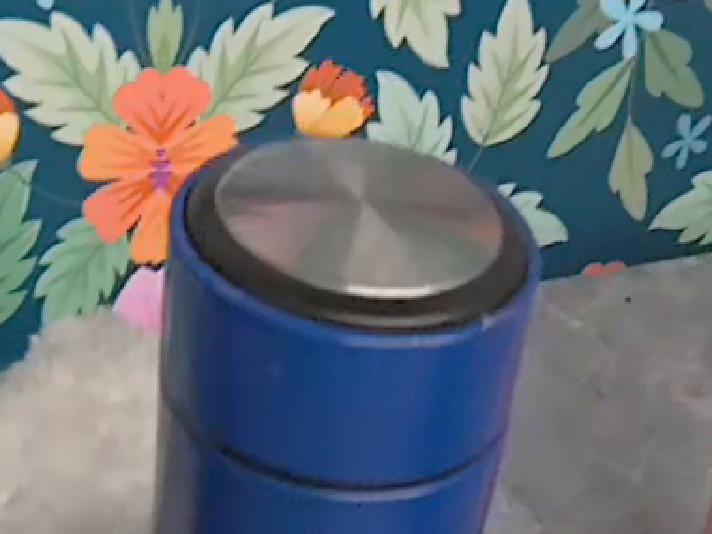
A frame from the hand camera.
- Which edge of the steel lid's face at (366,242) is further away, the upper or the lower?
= upper
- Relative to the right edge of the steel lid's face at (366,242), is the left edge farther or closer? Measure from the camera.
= closer
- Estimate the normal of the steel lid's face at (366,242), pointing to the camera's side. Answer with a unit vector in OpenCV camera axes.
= [0.17, -0.81, -0.56]
